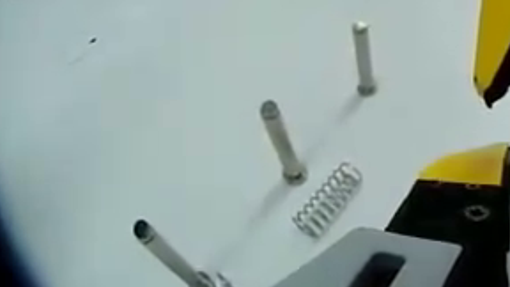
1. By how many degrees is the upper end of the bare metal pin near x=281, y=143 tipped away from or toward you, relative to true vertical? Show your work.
Ends: upper x=265, y=101; lower x=299, y=183
Axis, lower to upper (right, down, forward): x=-0.29, y=-0.66, z=-0.69
Up: x=-0.32, y=-0.66, z=-0.68
Result: 1 deg toward me
